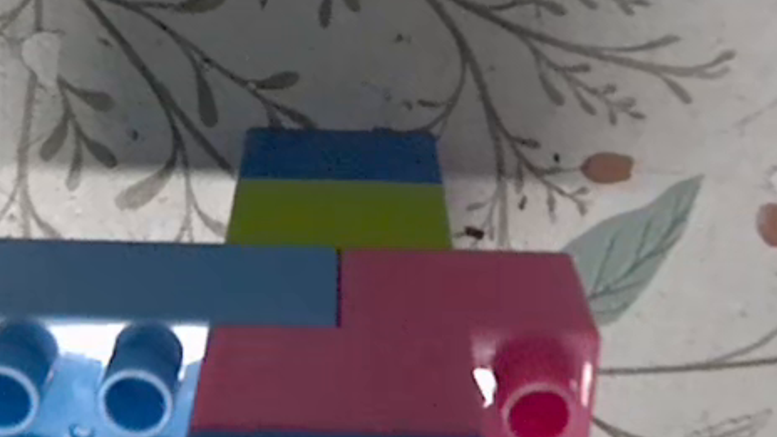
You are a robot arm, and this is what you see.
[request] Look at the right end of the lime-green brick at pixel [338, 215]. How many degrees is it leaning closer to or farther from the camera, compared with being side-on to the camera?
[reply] closer to the camera by 2°
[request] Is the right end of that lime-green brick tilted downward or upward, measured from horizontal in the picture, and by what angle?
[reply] downward by 1°
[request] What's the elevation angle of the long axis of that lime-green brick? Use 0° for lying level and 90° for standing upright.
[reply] 2°
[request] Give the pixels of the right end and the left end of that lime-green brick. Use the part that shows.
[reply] [450, 217] and [227, 213]
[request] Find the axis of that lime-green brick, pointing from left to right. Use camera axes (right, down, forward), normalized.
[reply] x=1.00, y=0.02, z=0.00
